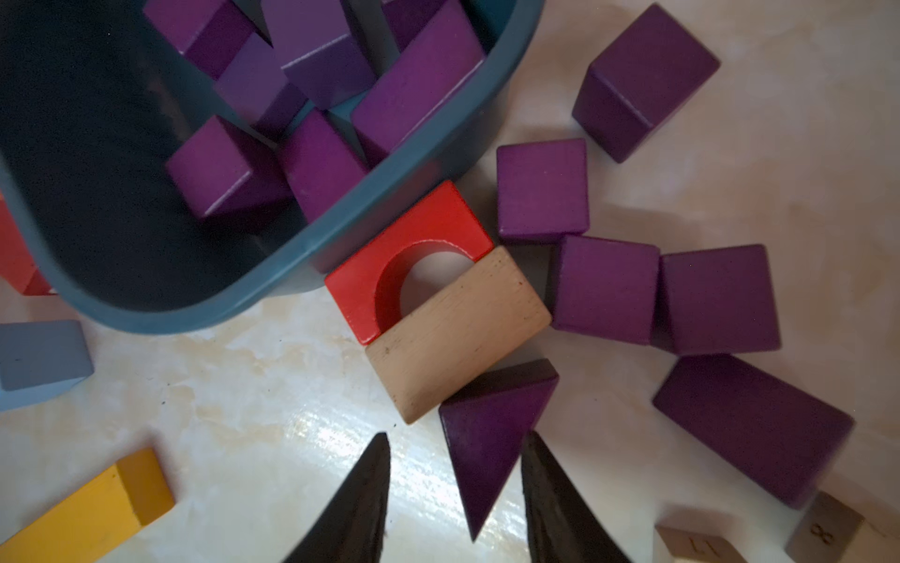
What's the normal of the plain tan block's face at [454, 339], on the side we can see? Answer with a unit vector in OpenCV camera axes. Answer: x=-0.13, y=-0.03, z=-0.99
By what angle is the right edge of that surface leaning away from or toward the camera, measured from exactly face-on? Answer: toward by 6 degrees
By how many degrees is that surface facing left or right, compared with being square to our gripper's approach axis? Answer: left by 8 degrees
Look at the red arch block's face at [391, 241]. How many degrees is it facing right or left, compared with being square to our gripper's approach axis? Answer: left by 7 degrees
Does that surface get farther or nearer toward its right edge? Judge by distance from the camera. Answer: nearer
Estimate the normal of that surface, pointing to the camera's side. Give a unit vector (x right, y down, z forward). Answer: x=-0.12, y=-0.03, z=-0.99
